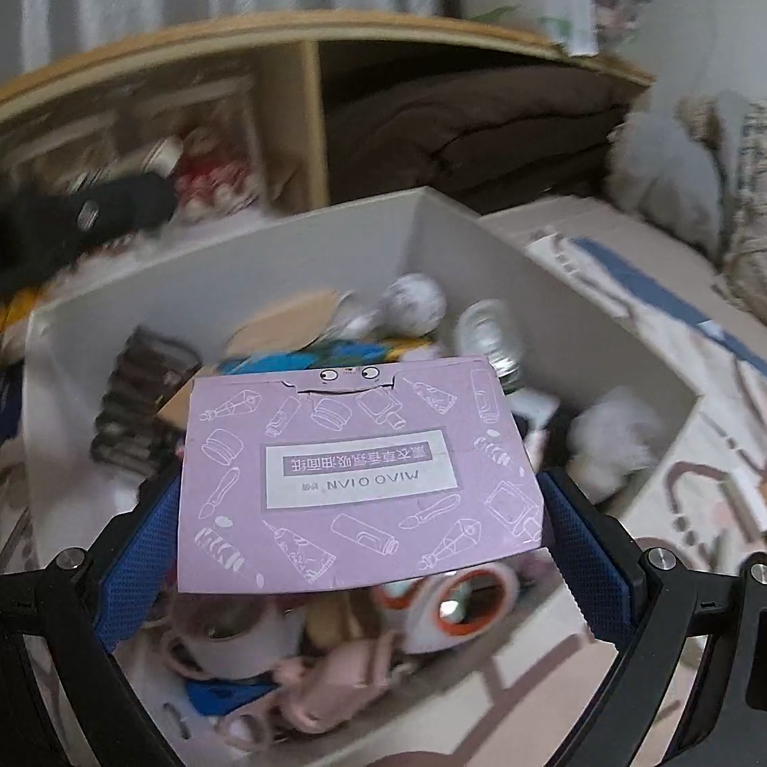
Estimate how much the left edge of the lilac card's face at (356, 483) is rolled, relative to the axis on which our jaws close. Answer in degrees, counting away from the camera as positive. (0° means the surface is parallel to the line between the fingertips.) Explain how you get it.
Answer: Normal (right, down, forward): [0.07, -0.56, -0.83]
Line between the fingertips: [1.00, 0.00, 0.05]
Result: -2
